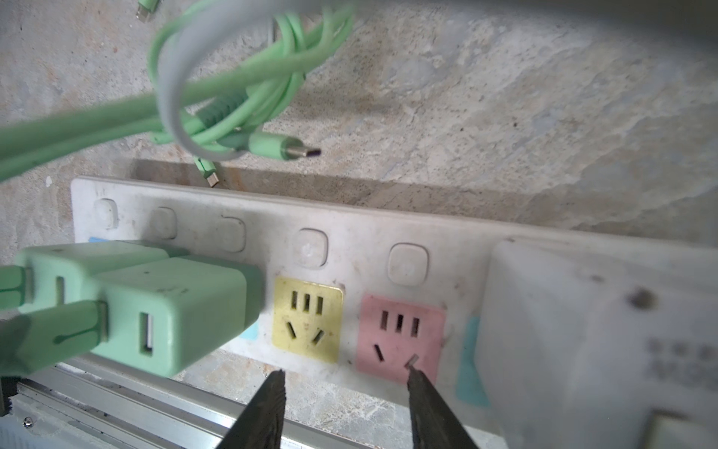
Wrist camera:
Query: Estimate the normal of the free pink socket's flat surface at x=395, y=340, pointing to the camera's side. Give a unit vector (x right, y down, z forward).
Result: x=-0.23, y=0.09, z=-0.97
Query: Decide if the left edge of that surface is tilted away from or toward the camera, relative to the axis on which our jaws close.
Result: away
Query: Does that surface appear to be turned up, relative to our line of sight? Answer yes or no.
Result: no
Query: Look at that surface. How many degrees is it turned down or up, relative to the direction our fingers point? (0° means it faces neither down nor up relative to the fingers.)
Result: up by 18 deg
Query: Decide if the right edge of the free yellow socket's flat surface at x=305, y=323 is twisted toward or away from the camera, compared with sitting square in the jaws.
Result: toward
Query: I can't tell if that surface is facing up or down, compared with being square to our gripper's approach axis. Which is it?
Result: up
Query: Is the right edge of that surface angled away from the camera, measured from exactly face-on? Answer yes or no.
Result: no
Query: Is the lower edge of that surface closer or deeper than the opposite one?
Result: deeper
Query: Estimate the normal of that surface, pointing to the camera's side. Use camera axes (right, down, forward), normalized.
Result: x=-0.22, y=0.08, z=-0.97
